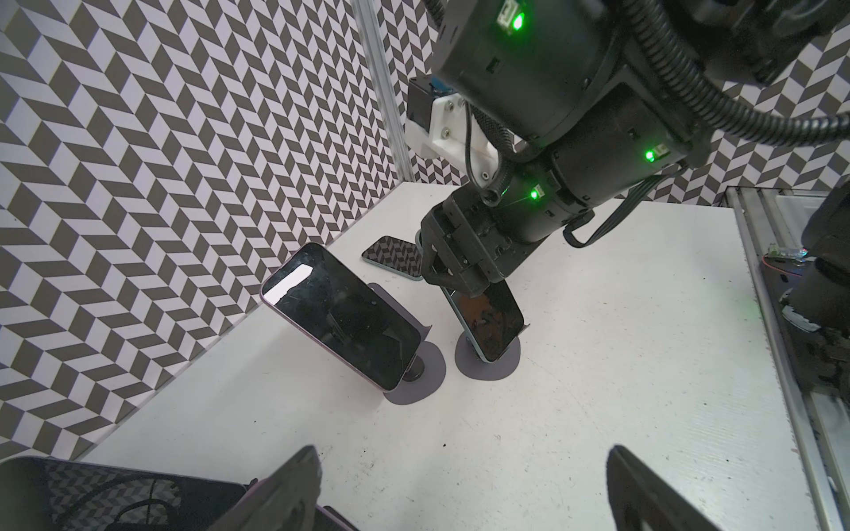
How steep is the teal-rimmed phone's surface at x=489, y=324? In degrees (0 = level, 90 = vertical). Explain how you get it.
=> Normal (right, down, forward): x=0.45, y=-0.05, z=-0.89
Up: x=-0.21, y=-0.77, z=-0.60
Result: 61 deg
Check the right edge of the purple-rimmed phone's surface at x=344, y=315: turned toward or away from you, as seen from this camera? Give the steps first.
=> Normal (right, down, forward): x=0.52, y=-0.34, z=-0.78
Result: away
